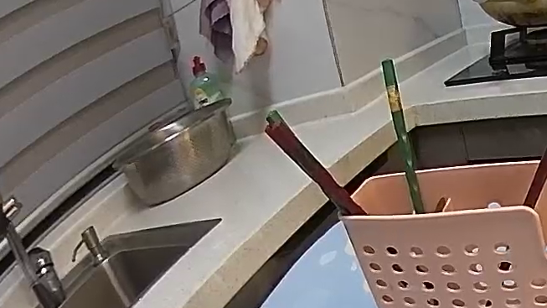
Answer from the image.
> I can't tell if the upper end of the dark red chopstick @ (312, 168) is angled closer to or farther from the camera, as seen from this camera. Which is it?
closer
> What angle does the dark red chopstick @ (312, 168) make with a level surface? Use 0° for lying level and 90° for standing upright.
68°
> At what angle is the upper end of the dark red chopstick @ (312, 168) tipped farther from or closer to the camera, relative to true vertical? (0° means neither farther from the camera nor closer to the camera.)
3° closer
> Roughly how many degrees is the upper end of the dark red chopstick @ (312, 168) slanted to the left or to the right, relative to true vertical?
22° left
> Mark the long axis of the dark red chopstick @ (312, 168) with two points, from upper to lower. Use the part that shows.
(266, 116) and (360, 219)
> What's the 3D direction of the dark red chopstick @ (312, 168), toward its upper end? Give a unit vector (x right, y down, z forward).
x=-0.68, y=-0.69, z=-0.23
